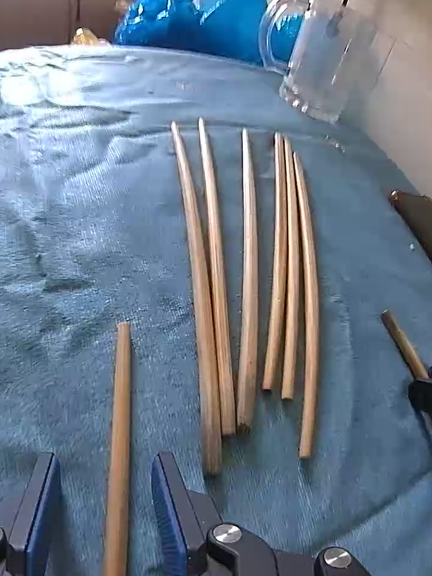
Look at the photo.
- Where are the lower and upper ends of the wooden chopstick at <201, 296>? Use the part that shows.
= <211, 474> and <175, 121>
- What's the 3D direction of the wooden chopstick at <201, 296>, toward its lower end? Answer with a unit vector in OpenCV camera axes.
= [0.10, 0.80, -0.60]
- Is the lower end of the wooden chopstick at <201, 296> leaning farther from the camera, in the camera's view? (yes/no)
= no
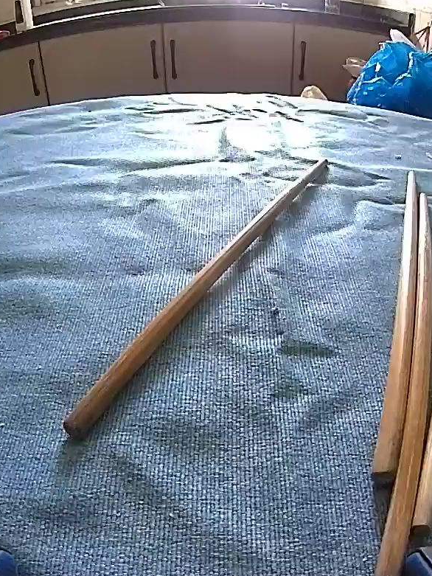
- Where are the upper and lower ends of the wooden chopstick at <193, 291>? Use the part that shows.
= <325, 159> and <68, 434>
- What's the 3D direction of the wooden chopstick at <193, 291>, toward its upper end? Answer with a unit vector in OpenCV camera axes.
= [0.48, -0.54, 0.69]
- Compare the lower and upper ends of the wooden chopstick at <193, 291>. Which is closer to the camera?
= the lower end
